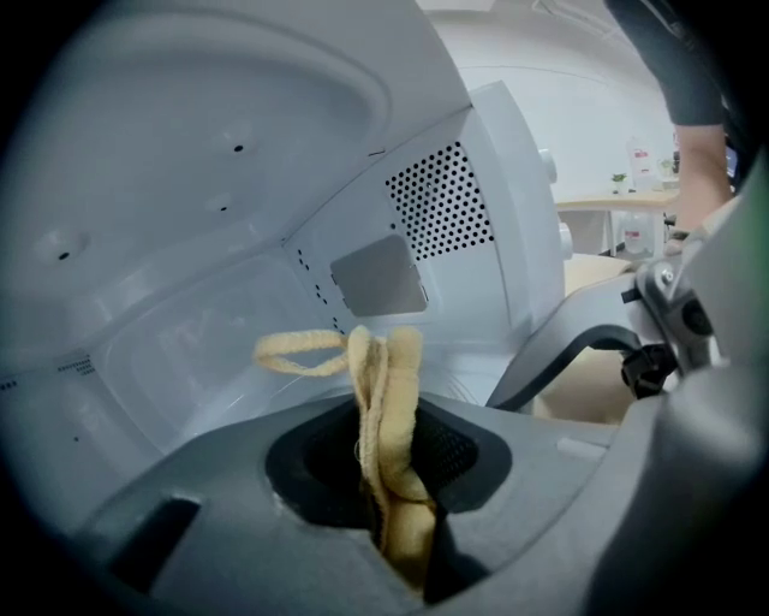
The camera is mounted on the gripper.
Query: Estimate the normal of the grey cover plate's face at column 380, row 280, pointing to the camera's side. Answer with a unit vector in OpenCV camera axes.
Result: (-0.55, 0.49, -0.68)
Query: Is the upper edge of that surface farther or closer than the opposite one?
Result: Closer.
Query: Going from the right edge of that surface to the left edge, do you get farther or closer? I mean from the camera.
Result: Farther.
